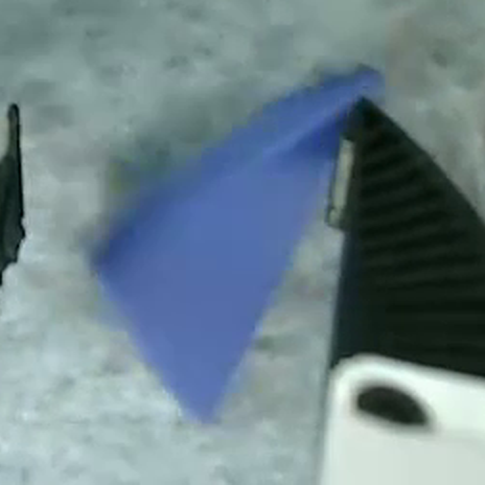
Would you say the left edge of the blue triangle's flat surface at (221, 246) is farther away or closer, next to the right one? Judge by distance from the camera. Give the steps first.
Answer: Normal (right, down, forward): [0.14, 0.72, -0.68]
Result: closer
